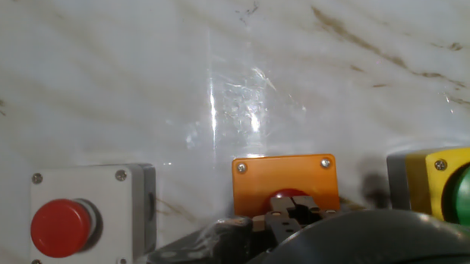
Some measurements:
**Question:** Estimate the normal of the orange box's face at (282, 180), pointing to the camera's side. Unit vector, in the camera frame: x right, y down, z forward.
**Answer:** (-0.01, -0.12, -0.99)

